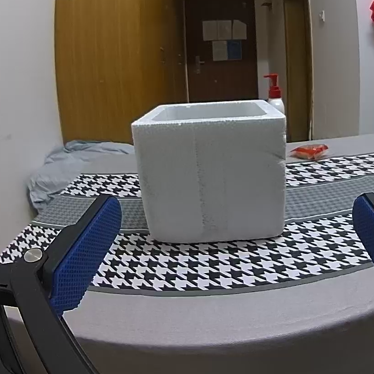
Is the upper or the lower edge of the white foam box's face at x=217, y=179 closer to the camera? the upper edge
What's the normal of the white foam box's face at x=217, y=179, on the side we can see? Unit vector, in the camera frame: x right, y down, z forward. (-0.09, 0.41, -0.91)
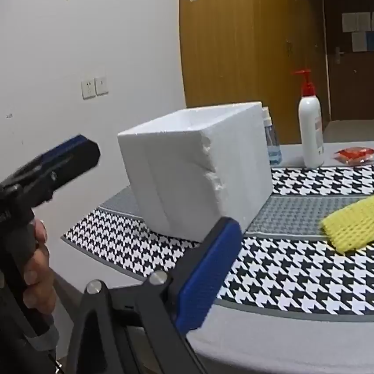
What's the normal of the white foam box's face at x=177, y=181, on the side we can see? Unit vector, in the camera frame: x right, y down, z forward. (-0.58, 0.45, -0.68)
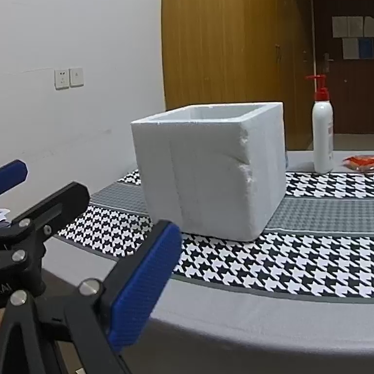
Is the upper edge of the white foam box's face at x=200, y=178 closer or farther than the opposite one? closer
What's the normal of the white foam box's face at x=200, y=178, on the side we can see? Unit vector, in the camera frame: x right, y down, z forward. (-0.52, 0.37, -0.77)
